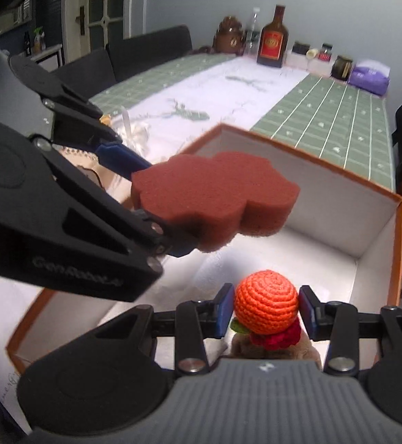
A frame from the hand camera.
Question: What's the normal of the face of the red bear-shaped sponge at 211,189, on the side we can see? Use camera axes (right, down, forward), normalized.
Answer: (0.11, -0.70, -0.70)

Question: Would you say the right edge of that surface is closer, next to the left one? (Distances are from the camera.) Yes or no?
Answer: No

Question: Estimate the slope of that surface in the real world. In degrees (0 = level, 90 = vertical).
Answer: 10°

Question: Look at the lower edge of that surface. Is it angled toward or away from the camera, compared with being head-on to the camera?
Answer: Toward the camera

